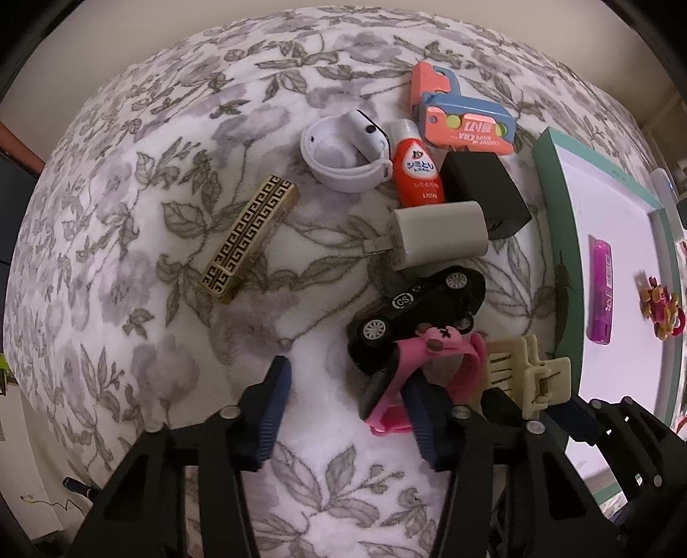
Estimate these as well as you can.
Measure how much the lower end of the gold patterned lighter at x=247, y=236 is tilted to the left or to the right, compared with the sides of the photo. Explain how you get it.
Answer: Ends: lower x=213, y=297; upper x=286, y=178
Result: Left by 31 deg
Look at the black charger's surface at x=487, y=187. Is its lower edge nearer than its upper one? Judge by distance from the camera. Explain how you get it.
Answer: Normal (right, down, forward): x=-0.06, y=-0.31, z=-0.95
Result: Yes
